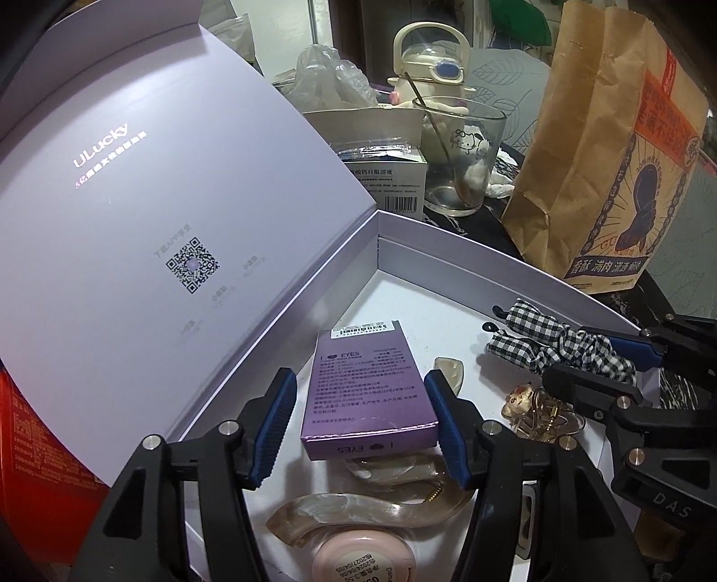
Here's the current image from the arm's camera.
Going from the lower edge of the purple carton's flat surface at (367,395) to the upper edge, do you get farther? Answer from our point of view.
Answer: yep
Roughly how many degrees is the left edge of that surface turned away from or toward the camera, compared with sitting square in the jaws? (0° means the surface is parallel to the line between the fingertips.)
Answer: away by 8 deg
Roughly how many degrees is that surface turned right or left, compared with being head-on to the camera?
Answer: left by 9 deg
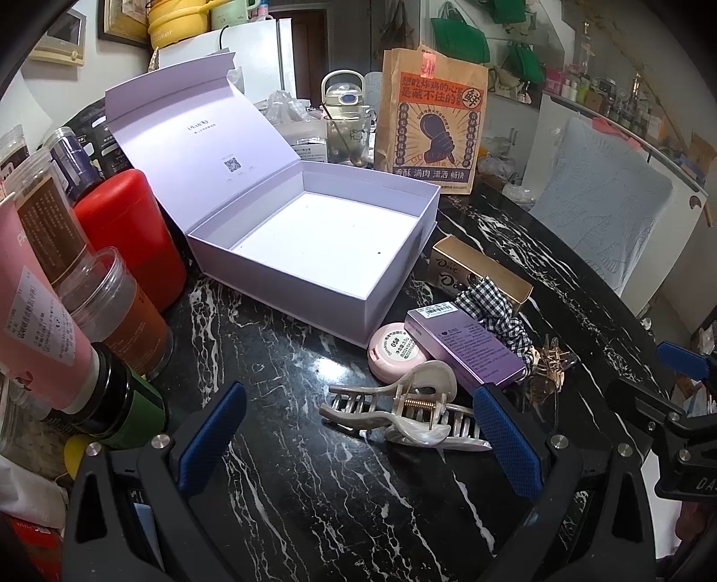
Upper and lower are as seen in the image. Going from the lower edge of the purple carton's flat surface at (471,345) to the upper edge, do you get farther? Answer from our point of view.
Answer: yep
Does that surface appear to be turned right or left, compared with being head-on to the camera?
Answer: right
